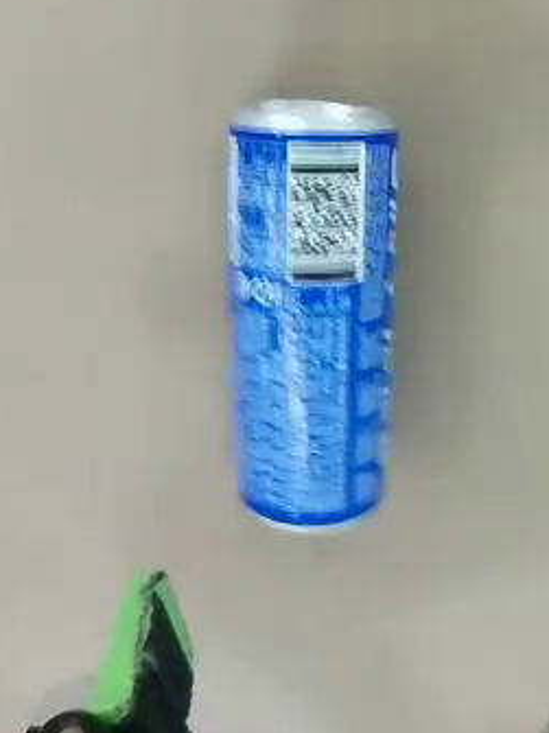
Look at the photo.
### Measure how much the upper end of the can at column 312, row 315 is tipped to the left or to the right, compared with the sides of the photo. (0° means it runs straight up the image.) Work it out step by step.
Ends: upper column 313, row 99; lower column 312, row 530
Result: 0°.

